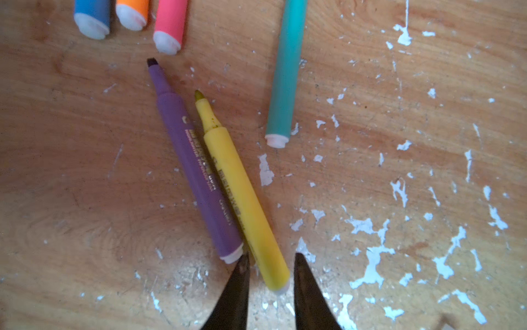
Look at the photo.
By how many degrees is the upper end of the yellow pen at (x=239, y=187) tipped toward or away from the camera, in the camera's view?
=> 0°
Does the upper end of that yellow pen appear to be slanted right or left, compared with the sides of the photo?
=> left
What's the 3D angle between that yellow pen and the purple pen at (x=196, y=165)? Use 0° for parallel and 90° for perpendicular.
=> 3°
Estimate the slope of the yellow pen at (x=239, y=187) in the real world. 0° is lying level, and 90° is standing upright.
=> 3°
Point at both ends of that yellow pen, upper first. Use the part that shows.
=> (x=196, y=90) and (x=285, y=292)
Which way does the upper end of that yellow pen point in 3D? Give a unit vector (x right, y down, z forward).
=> x=-0.43, y=-0.90, z=0.04
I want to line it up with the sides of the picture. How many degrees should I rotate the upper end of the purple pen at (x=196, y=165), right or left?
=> turn it 23° right
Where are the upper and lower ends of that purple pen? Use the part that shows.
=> (x=150, y=58) and (x=236, y=260)
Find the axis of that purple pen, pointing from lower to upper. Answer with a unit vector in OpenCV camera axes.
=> x=-0.42, y=-0.91, z=-0.01
